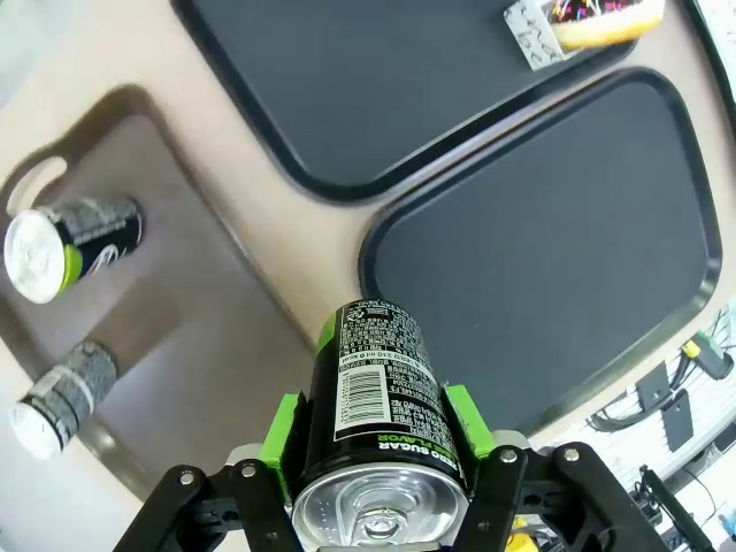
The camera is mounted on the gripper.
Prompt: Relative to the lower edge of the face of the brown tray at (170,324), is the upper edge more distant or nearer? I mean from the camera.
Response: Nearer

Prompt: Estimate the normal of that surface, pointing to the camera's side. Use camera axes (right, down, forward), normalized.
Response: (0.06, 0.31, -0.95)

